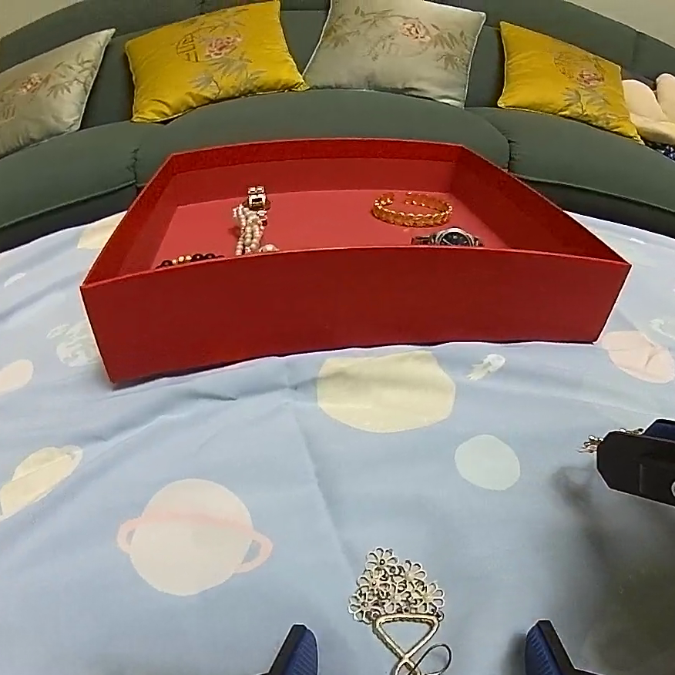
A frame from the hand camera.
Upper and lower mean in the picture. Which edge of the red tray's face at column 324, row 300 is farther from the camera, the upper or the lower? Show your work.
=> Normal (right, down, forward): (0.16, 0.57, -0.81)
Result: Lower.
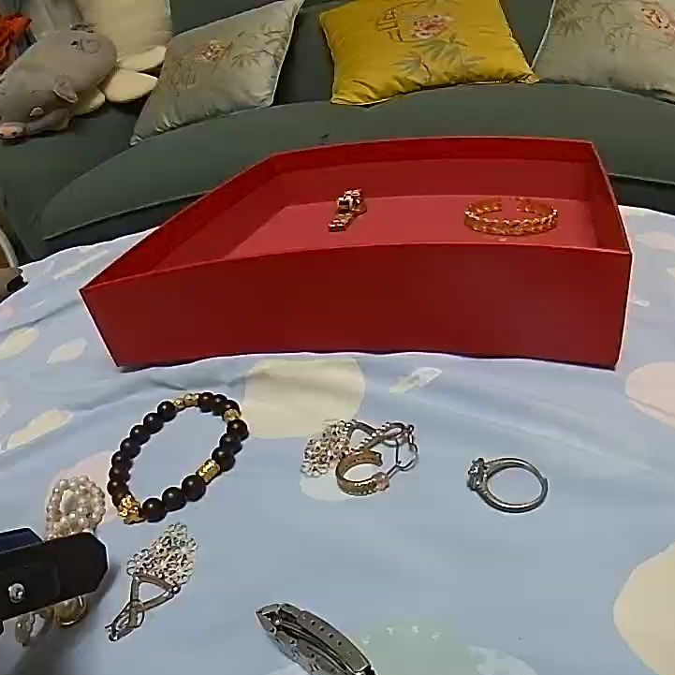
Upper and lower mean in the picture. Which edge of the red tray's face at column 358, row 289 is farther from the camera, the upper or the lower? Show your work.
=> Normal (right, down, forward): (-0.29, 0.53, -0.80)
Result: Lower.
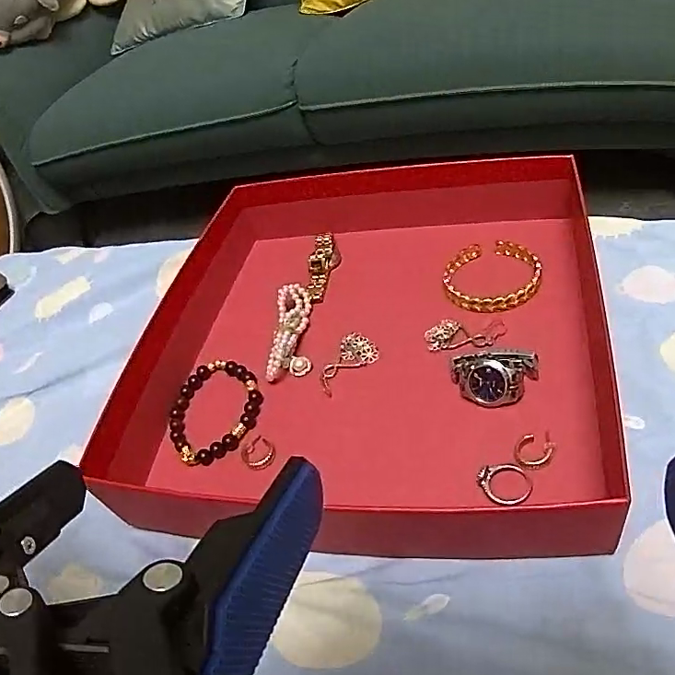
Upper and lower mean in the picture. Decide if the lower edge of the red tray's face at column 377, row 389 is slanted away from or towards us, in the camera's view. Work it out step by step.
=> Normal (right, down, forward): (-0.27, -0.68, -0.68)
Result: Towards.
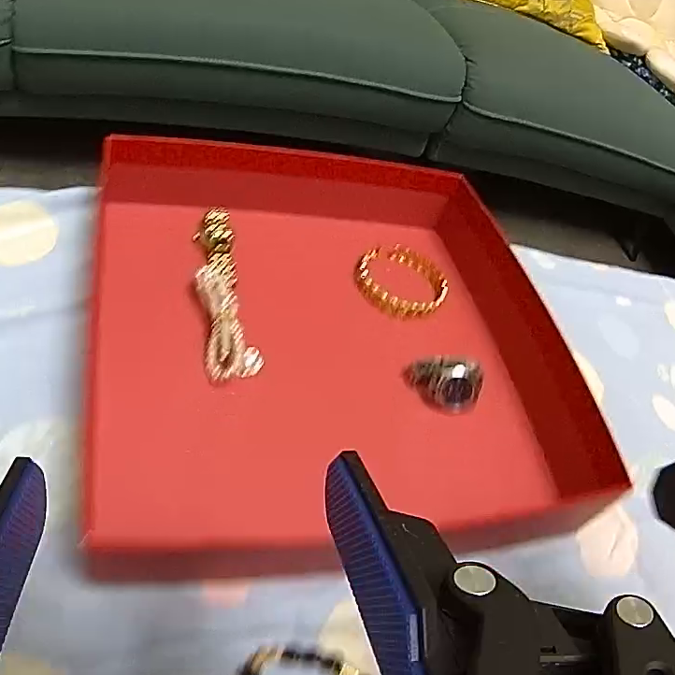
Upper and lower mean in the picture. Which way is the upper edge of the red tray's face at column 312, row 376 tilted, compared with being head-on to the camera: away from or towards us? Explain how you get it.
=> Normal (right, down, forward): (0.31, -0.64, -0.70)
Result: Away.
